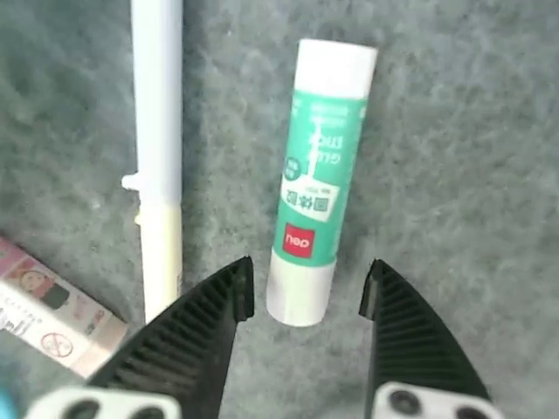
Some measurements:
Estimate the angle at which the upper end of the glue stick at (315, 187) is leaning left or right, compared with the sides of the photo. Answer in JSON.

{"direction": "right", "degrees": 9}

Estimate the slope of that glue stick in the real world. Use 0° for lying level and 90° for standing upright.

1 deg

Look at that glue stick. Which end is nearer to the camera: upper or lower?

upper

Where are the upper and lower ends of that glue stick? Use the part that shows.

(339, 42) and (292, 325)

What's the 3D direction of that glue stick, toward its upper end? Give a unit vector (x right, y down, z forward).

(0.13, -0.93, -0.34)

